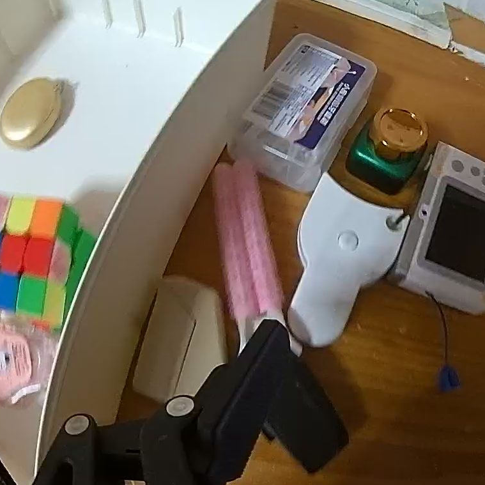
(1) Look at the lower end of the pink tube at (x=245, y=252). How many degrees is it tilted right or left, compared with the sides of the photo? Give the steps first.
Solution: Ends: lower (x=262, y=342); upper (x=234, y=161)
Result: 9° right
